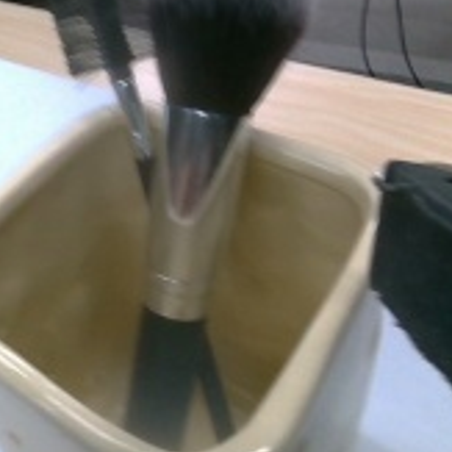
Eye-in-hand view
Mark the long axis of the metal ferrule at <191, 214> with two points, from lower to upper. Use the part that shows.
<170, 318> and <211, 112>

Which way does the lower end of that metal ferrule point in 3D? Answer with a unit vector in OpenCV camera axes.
x=-0.21, y=0.91, z=0.35

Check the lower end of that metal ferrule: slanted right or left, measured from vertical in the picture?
Left.

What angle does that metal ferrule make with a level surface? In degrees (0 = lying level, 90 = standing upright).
61°.

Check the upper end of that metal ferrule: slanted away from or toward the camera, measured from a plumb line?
Away.

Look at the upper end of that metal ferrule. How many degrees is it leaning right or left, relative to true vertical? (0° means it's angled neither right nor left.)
18° right.

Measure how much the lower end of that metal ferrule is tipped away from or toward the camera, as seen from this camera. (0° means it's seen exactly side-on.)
21° away.

